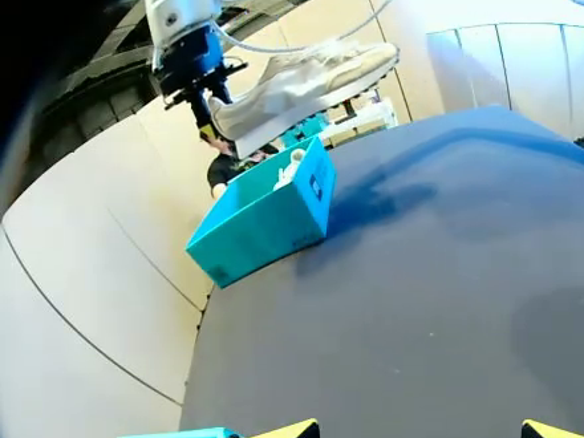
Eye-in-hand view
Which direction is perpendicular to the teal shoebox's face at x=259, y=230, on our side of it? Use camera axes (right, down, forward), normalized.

x=-0.13, y=0.53, z=-0.84

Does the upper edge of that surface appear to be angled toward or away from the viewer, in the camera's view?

toward

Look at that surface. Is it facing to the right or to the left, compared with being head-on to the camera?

left

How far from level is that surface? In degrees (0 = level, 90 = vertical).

89 degrees

